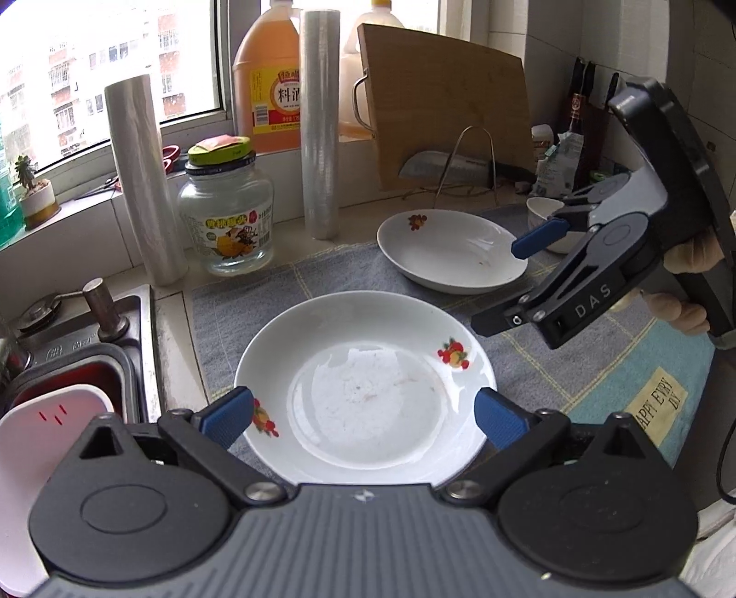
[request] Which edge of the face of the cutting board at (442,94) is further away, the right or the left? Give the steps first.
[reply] Normal (right, down, forward): [0.48, 0.27, -0.83]
Result: The right edge.
